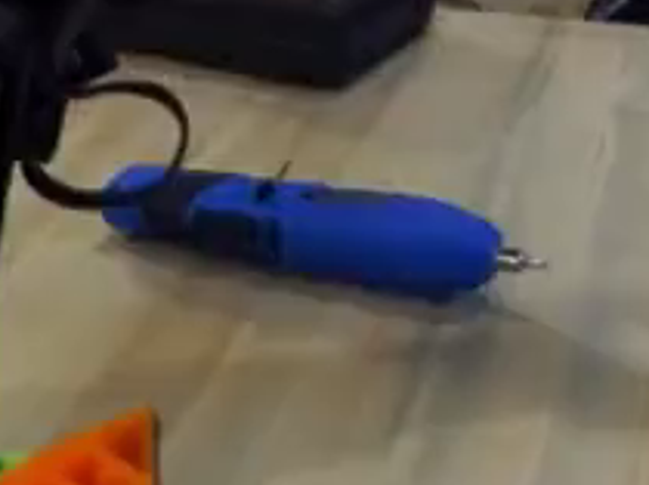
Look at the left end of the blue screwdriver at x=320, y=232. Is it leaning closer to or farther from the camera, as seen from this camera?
farther from the camera
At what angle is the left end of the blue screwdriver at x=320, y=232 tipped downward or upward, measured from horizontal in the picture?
9 deg upward
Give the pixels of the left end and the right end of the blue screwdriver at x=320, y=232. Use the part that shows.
x=107, y=197 and x=544, y=268
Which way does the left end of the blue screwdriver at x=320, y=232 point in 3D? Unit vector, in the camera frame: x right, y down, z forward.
[-0.95, -0.17, 0.27]
